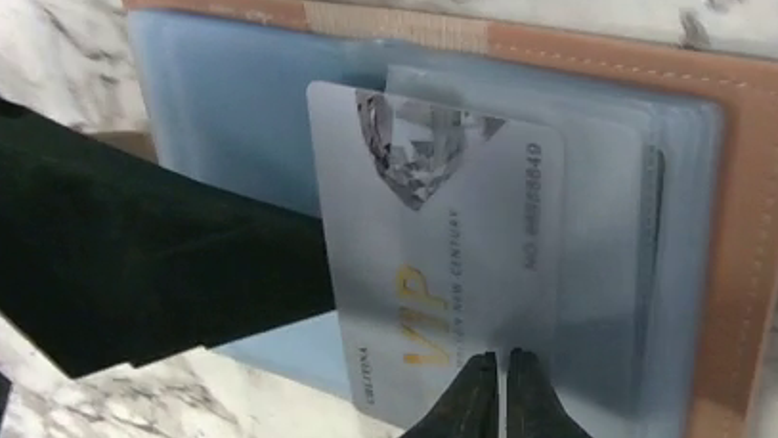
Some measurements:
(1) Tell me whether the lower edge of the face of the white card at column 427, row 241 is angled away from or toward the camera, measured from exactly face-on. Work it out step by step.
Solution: Normal (right, down, forward): [-0.57, 0.42, -0.71]
Result: Away from the camera.
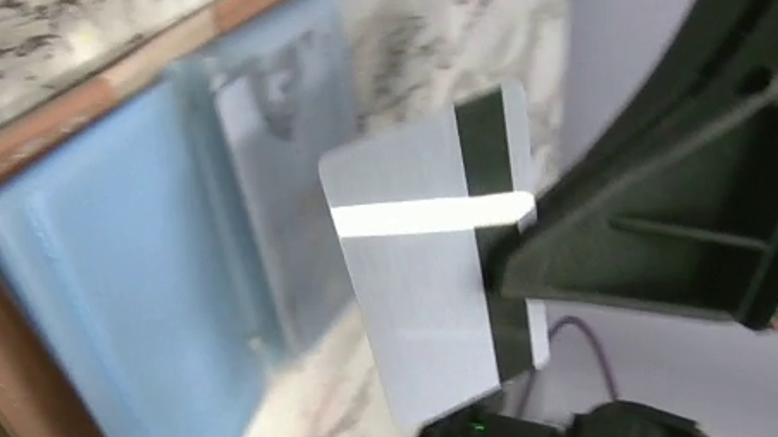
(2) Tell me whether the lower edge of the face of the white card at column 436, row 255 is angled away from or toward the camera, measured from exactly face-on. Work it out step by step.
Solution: Normal (right, down, forward): [0.36, 0.21, -0.91]
Result: Away from the camera.
